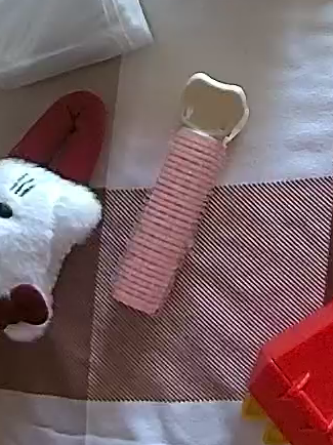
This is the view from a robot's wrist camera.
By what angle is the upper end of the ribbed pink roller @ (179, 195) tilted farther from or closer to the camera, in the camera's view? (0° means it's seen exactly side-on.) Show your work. Ends: upper (227, 81); lower (130, 308)
Axis, lower to upper (right, down, forward): x=0.40, y=-0.92, z=0.00
Result: 3° farther from the camera
